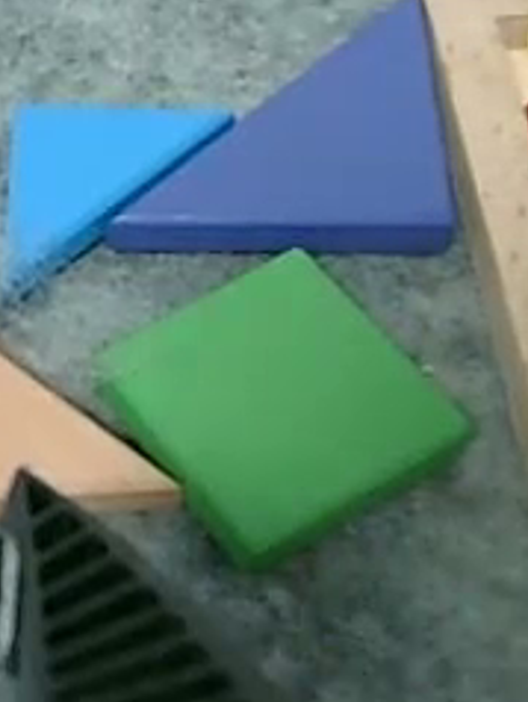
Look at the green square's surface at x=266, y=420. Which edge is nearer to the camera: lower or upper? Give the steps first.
Normal (right, down, forward): [0.19, -0.39, -0.90]
Result: The lower edge.
